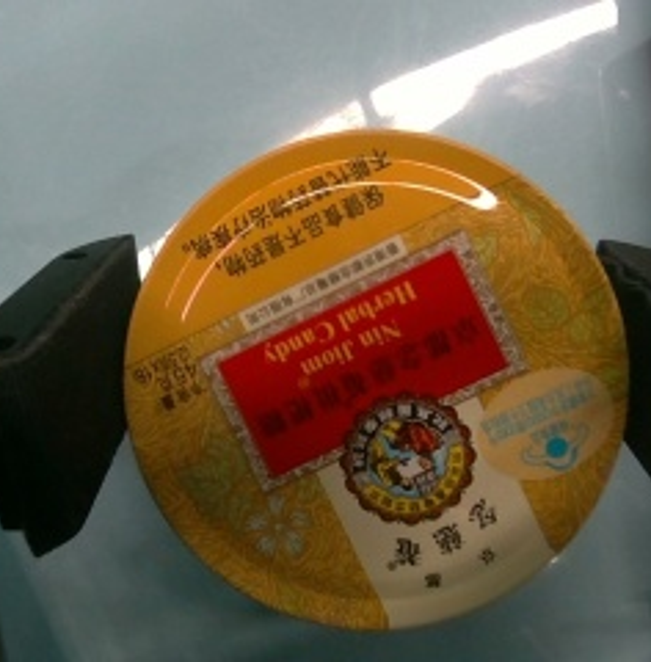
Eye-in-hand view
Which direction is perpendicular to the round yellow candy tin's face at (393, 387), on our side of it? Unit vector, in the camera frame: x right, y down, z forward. (-0.05, 0.06, -1.00)
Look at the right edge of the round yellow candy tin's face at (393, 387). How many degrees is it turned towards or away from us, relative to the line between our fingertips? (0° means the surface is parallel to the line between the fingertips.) 3° towards us
